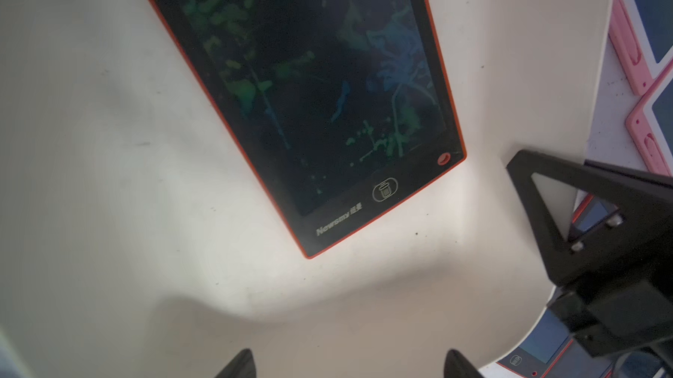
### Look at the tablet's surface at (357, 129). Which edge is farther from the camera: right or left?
Right

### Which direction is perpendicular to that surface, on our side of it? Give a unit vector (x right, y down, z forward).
[0.26, 0.23, -0.94]

